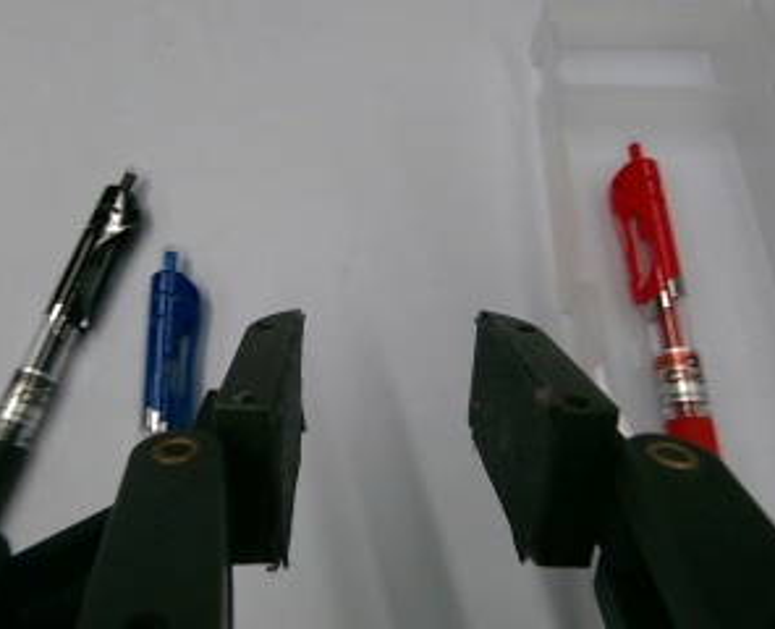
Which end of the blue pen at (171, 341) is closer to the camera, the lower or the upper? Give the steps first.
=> Ends: upper (176, 251); lower (166, 433)
Axis, lower to upper (right, down, forward): [-0.08, -0.94, 0.34]
Result: Lower
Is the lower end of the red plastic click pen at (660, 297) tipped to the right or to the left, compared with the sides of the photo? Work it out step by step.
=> Ends: lower (696, 453); upper (625, 147)
Result: Right
